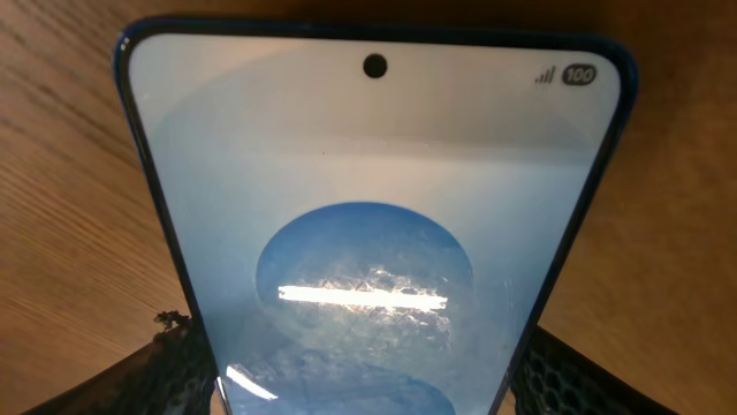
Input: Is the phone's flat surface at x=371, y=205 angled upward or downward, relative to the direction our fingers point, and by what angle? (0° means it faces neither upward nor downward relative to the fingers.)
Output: 6° down
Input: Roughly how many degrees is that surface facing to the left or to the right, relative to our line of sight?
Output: 0°
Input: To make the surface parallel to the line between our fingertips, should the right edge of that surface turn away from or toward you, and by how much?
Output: 0°
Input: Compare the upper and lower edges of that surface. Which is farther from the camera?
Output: Lower
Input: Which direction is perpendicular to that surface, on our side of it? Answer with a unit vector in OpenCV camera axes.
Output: x=0.00, y=0.52, z=-0.85
